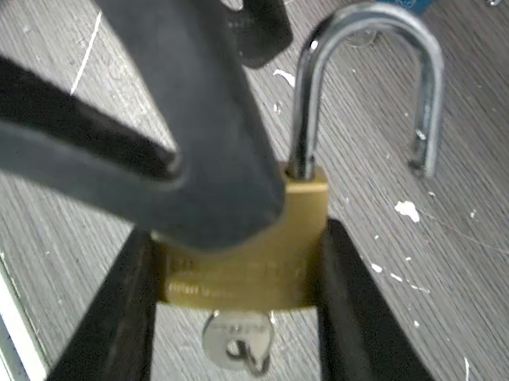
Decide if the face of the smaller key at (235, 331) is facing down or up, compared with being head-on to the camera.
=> Down
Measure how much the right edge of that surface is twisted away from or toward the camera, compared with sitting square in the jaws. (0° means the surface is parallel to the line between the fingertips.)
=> 2° away from the camera
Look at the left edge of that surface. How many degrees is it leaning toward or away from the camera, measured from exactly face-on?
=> 4° toward the camera
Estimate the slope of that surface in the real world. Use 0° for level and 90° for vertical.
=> 22°
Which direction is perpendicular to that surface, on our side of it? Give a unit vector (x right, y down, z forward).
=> (0.08, 0.59, -0.80)
